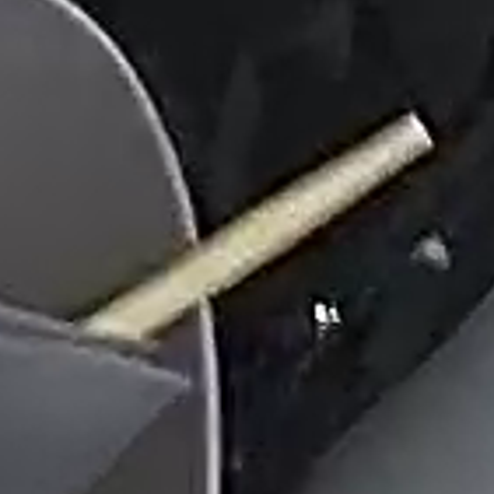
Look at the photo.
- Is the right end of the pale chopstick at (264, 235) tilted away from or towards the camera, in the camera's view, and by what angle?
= away from the camera by 2°
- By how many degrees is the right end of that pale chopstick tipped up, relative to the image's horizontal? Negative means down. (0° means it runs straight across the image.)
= 33
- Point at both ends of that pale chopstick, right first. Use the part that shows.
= (429, 125) and (96, 343)
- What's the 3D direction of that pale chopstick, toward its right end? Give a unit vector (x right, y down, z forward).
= [0.85, -0.52, 0.03]
